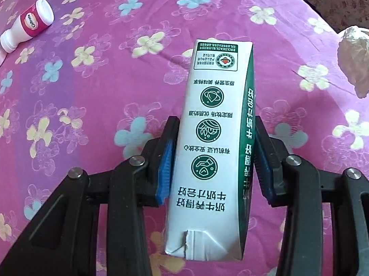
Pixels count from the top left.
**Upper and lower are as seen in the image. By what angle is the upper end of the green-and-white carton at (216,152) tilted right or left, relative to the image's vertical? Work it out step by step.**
Ends: upper (225,40); lower (205,261)
Result: 5 deg right

